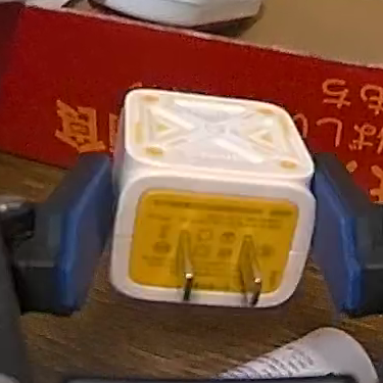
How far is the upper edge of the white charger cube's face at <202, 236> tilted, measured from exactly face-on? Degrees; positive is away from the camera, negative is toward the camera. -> -24
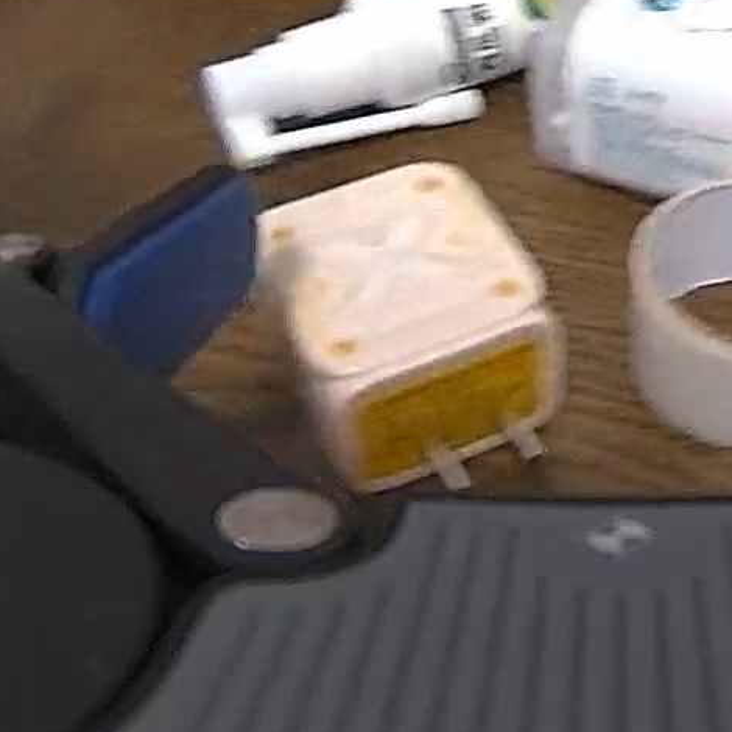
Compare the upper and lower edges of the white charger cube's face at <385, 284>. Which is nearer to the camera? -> lower
